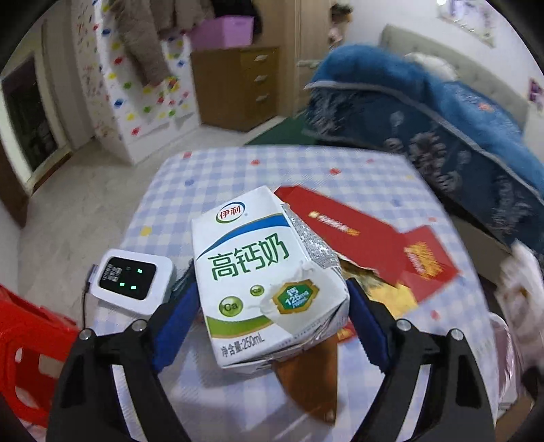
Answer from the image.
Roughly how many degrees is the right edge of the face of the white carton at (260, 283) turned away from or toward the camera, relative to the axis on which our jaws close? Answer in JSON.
{"direction": "toward", "degrees": 7}
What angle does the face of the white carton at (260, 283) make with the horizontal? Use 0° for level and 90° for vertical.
6 degrees
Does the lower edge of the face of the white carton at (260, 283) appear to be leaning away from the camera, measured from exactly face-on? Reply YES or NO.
NO
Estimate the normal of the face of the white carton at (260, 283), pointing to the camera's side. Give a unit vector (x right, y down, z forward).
[-0.10, -0.67, -0.73]
